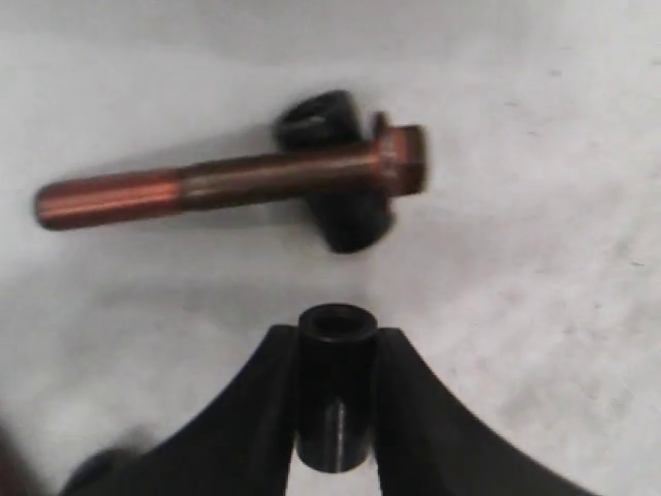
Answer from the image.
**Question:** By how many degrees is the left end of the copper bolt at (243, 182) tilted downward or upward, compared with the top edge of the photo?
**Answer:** 8° downward

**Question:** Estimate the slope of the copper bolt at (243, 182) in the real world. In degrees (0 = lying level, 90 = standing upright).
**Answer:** 18°

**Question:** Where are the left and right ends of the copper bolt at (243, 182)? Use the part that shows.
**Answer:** (34, 210) and (426, 156)

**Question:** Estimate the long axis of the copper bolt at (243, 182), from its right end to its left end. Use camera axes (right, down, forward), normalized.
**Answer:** [-0.99, 0.14, -0.03]

